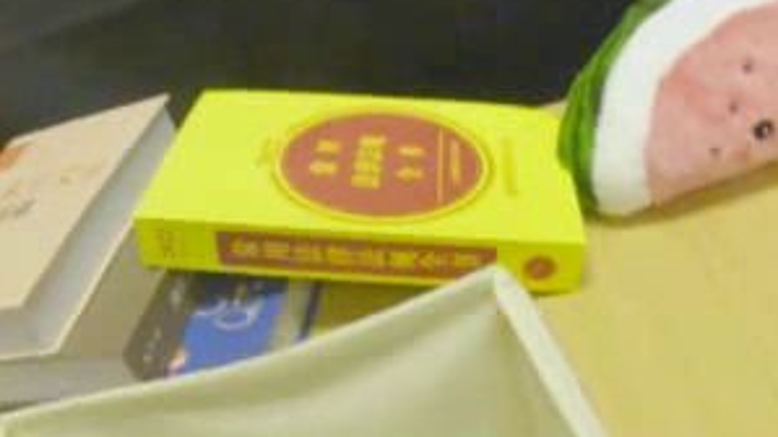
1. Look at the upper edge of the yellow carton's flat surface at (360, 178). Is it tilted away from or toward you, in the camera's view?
Away.
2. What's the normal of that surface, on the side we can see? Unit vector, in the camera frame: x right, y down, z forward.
x=0.03, y=-0.75, z=-0.66
